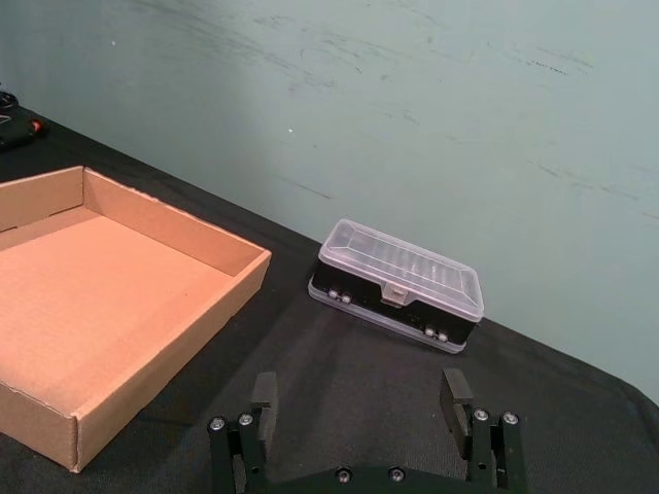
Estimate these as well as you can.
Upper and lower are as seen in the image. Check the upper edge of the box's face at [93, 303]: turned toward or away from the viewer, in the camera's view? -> away
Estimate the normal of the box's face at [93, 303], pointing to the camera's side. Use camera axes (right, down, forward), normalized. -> (0.31, -0.84, -0.45)
